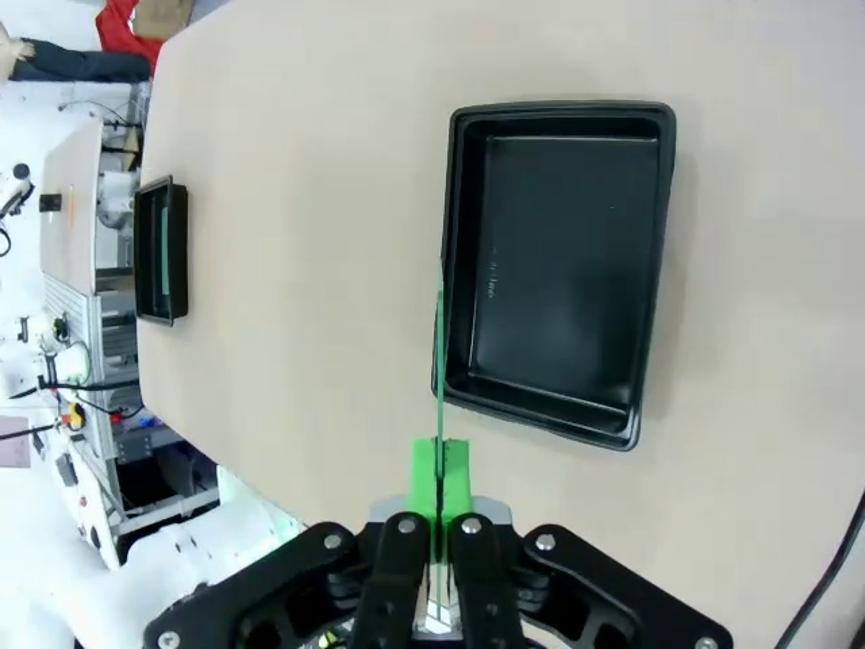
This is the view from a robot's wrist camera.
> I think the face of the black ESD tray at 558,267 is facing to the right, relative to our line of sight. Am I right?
nope
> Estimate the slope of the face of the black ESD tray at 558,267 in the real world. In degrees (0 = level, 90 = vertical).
0 degrees
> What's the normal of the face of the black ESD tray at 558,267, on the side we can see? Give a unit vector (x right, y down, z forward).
[-0.57, 0.10, -0.82]
